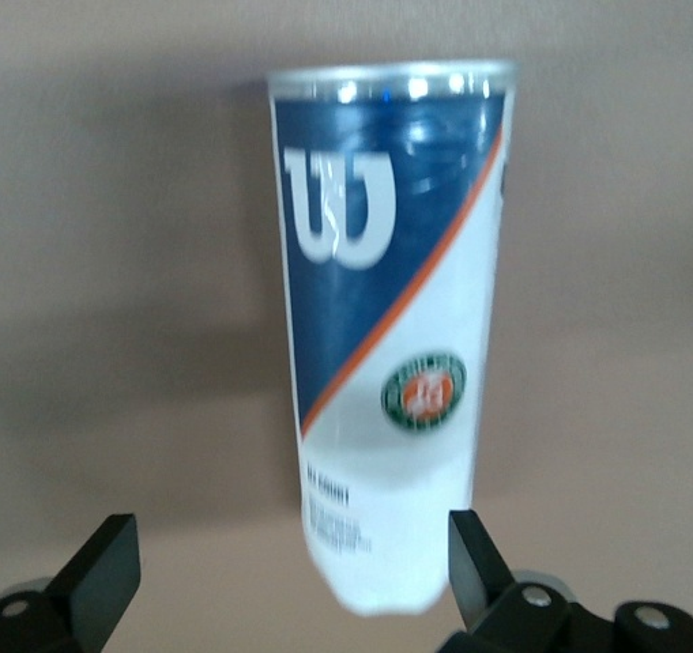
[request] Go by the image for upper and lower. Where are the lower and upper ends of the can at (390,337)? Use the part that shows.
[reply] (380,615) and (400,63)
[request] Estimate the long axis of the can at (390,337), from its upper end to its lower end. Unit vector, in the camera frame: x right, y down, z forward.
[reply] x=0.00, y=0.90, z=0.44
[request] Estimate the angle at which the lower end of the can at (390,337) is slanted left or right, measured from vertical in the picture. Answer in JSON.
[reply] {"direction": "left", "degrees": 2}
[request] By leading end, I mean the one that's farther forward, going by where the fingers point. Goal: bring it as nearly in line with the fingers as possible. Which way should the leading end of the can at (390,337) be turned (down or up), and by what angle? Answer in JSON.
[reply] {"turn": "up", "degrees": 71}
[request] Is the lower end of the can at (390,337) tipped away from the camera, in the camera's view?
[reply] yes
